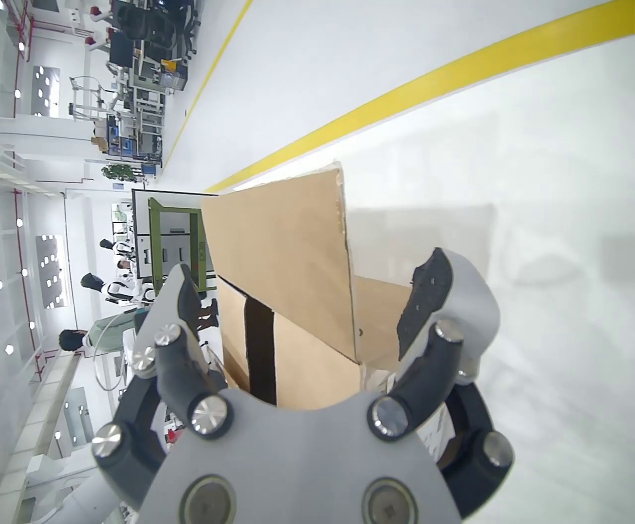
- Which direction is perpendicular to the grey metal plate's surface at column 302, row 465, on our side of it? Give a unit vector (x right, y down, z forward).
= [0.04, -0.81, -0.59]
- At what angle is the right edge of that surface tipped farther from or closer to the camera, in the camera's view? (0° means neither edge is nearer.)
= 0 deg
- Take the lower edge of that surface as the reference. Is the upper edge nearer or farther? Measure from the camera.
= farther
